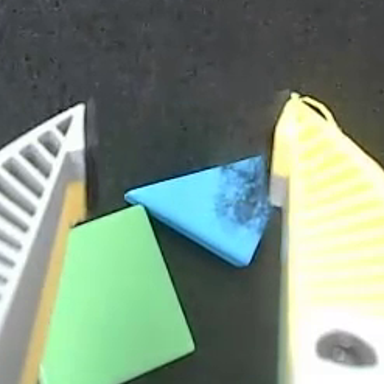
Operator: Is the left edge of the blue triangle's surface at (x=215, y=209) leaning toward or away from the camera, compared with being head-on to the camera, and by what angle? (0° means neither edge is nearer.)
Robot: toward by 16°
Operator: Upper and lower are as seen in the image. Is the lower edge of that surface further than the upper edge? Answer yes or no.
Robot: no
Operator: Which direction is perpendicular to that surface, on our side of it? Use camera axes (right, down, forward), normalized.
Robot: [0.24, -0.19, -0.95]
